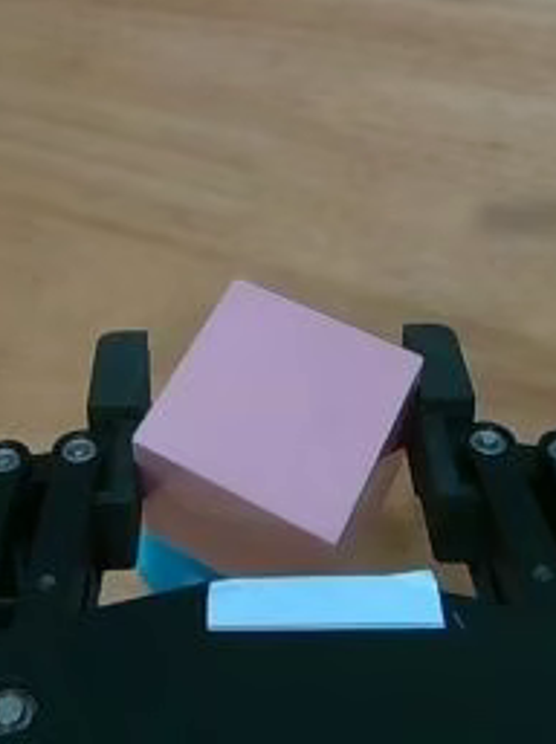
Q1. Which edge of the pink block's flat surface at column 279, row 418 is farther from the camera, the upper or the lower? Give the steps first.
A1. Normal (right, down, forward): x=0.05, y=-0.47, z=-0.88
Result: the upper edge

